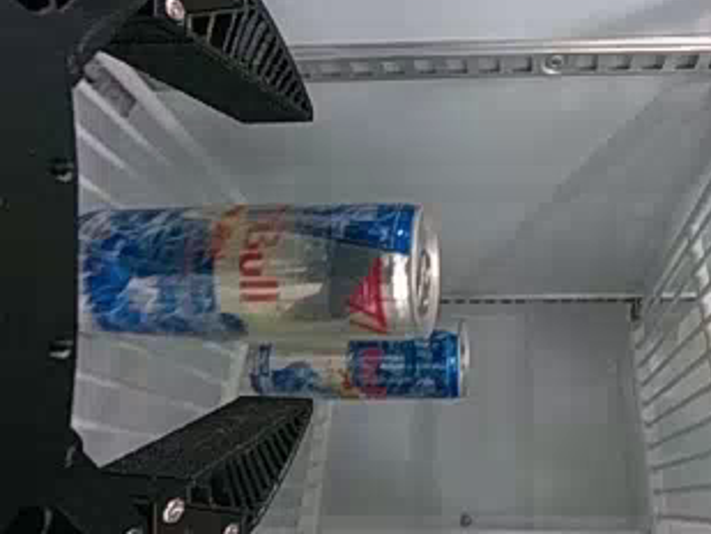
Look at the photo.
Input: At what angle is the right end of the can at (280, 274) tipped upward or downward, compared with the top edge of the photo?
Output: 1° up
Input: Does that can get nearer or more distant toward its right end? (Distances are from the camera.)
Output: Nearer
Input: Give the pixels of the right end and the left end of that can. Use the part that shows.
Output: (438, 273) and (77, 276)
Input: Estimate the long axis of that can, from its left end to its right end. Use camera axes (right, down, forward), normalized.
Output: (0.95, -0.01, -0.32)
